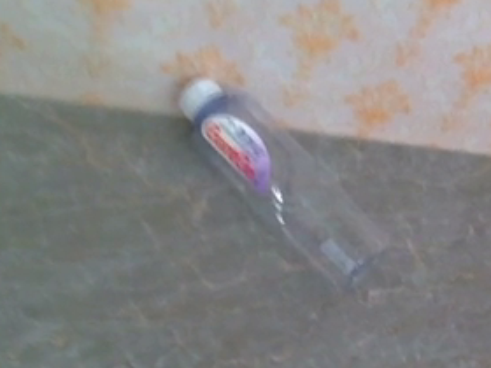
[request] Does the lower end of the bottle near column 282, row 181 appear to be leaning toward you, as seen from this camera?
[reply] yes
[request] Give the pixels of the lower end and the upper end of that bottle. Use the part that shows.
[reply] column 369, row 272 and column 188, row 83
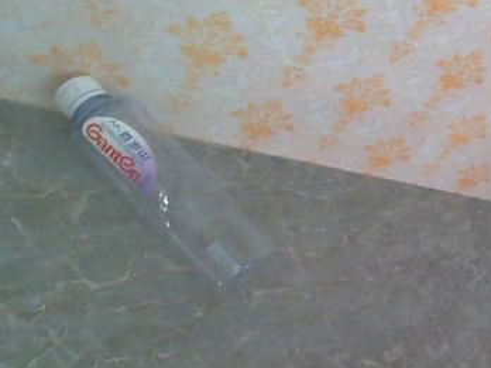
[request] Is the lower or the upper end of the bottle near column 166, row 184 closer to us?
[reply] lower
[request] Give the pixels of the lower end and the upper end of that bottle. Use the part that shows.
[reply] column 247, row 271 and column 68, row 80
